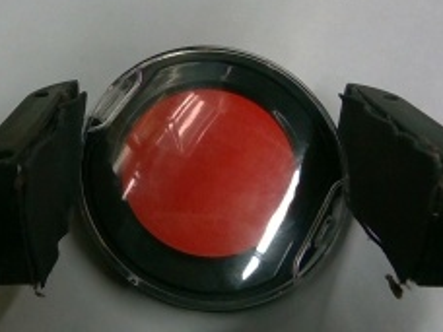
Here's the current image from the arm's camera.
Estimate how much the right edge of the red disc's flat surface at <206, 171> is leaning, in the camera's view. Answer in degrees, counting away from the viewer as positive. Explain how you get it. Normal (right, down, forward): (0.15, -0.30, -0.94)
Result: 7
